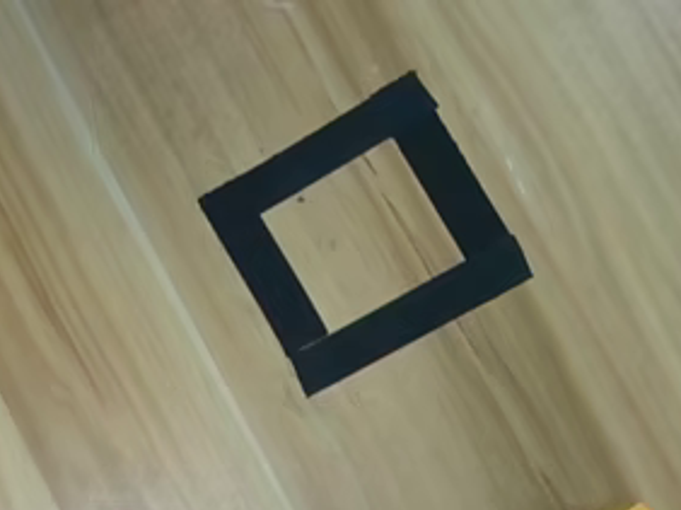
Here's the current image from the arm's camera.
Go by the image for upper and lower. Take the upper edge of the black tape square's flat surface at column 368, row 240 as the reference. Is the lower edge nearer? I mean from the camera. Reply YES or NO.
YES
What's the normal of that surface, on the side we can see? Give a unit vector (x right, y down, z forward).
(0.02, -0.33, -0.94)
